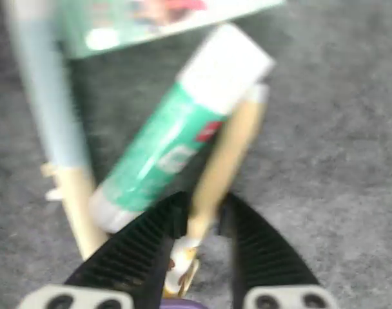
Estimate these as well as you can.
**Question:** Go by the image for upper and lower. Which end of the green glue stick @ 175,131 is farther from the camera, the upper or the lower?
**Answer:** the lower end

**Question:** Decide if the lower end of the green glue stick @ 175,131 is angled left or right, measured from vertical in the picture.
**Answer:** left

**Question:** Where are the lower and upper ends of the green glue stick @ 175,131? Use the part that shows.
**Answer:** 102,228 and 247,36

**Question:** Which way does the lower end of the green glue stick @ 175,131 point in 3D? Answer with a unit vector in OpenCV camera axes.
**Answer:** (-0.58, 0.71, 0.40)

